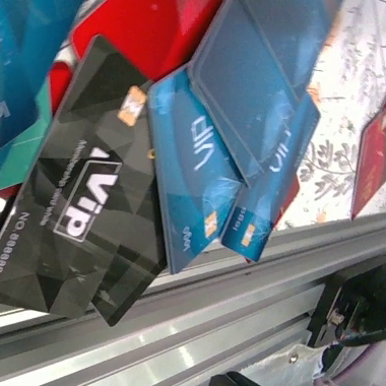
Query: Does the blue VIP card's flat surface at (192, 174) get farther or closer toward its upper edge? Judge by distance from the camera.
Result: closer
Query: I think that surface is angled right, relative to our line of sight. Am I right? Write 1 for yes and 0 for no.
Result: 1
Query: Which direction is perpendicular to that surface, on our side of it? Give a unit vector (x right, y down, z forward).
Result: (0.81, 0.29, -0.51)
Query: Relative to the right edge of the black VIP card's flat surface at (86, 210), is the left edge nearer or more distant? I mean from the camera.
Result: nearer
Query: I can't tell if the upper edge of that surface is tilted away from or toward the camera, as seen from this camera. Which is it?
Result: toward
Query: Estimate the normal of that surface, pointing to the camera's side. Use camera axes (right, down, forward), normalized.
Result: (0.80, 0.31, -0.51)
